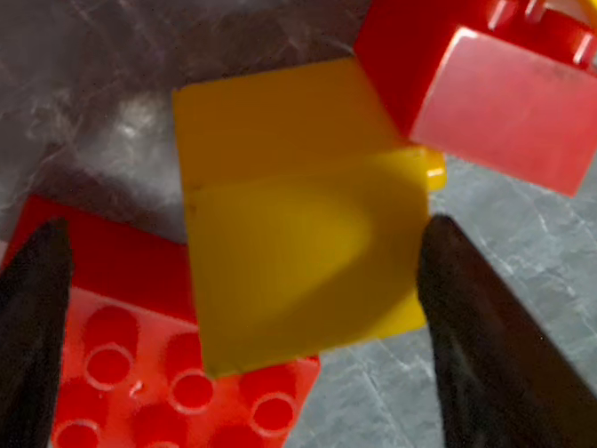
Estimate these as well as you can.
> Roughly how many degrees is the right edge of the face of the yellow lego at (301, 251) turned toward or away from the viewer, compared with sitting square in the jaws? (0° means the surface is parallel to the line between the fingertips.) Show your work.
Normal (right, down, forward): (0.16, 0.51, -0.85)
Line between the fingertips: (1.00, -0.03, 0.09)
Result: Away by 4°
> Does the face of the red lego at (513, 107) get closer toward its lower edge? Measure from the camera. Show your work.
Normal (right, down, forward): (0.10, 0.60, -0.79)
Result: No
